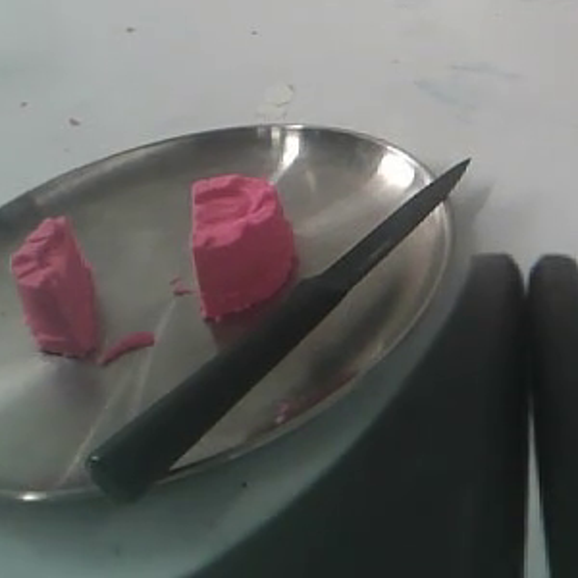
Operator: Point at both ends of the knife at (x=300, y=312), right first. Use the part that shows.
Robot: (x=470, y=162) and (x=100, y=490)
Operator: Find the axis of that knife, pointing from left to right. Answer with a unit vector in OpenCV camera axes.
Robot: (0.62, -0.52, 0.59)
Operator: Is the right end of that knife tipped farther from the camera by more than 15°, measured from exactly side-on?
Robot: Yes
